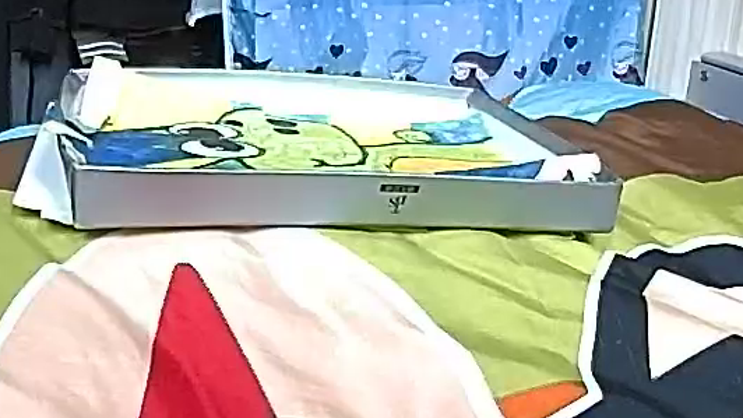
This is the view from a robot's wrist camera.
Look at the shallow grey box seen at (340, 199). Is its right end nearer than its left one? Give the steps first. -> Ends: right (620, 210); left (59, 201)
Axis, left to right (right, down, forward): (0.94, 0.01, 0.34)
Result: no
